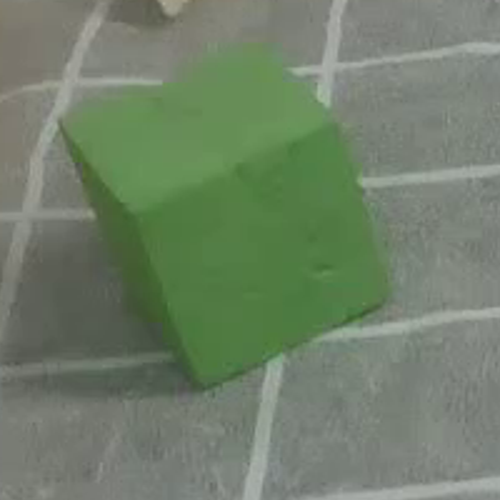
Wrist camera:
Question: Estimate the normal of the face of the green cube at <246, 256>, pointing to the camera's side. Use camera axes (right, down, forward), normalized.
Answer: x=0.34, y=0.46, z=-0.82

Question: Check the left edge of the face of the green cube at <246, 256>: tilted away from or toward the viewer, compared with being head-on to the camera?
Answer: toward

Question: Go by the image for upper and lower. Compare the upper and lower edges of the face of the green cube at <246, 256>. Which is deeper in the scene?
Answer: lower

